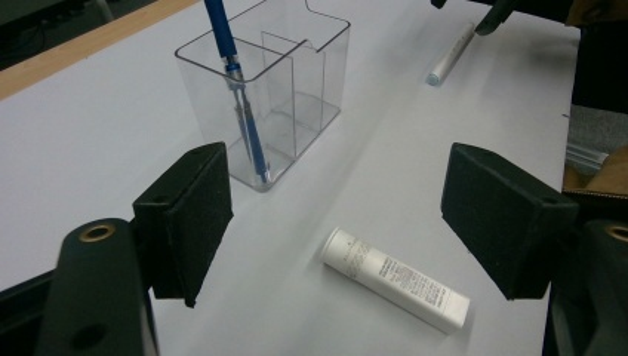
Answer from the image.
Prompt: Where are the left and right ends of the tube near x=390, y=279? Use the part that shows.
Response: x=325, y=242 and x=465, y=322

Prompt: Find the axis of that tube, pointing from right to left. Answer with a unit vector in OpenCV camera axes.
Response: [-0.85, -0.44, 0.28]

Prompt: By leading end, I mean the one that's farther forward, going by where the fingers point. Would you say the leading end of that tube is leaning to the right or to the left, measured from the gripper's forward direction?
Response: left

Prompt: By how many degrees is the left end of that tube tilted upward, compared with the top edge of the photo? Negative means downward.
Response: 30

